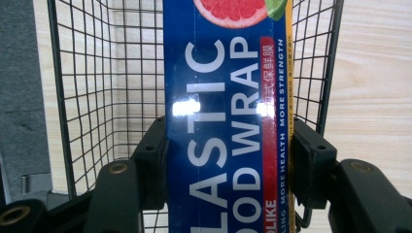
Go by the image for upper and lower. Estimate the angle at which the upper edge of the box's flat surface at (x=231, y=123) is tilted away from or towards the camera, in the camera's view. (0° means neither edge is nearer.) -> towards the camera by 5 deg
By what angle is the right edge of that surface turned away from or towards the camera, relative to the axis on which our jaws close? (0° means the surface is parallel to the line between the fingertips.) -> towards the camera by 2 deg
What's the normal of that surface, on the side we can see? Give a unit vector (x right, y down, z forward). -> x=-0.04, y=0.05, z=-1.00
